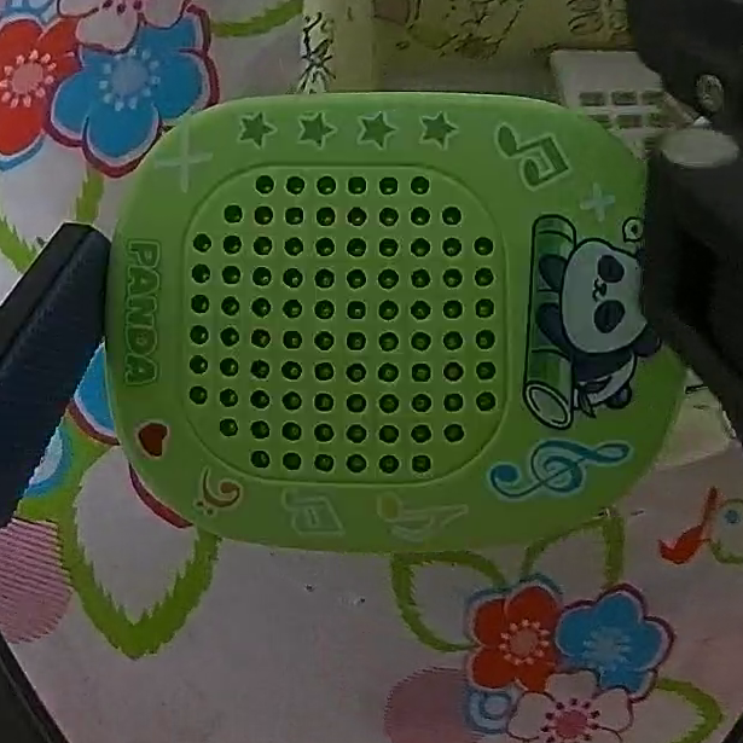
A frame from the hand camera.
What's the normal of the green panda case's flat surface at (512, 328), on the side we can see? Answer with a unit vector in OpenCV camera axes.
[-0.04, 0.09, -1.00]
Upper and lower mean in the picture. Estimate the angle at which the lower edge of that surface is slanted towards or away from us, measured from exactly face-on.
2° away
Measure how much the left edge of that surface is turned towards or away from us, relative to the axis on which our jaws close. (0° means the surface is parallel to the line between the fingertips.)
1° away
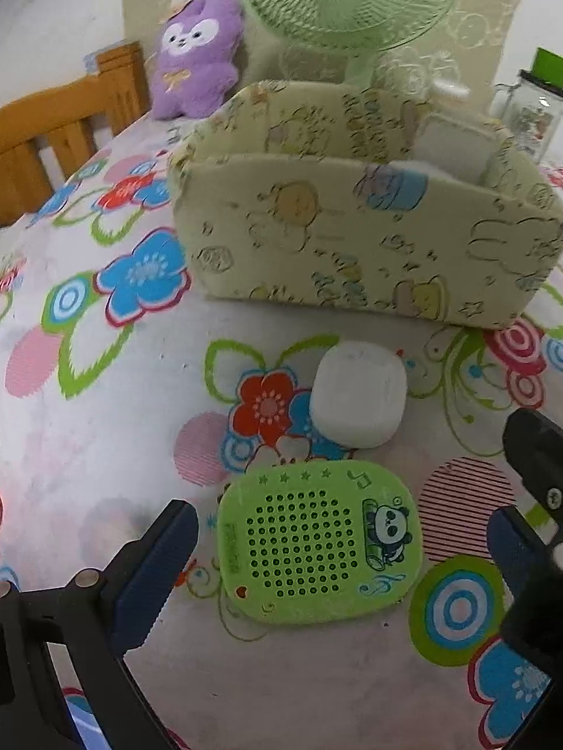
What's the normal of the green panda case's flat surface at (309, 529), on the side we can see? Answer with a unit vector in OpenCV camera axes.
[-0.05, -0.47, -0.88]
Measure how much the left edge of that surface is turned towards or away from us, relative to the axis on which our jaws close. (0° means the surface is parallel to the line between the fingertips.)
5° towards
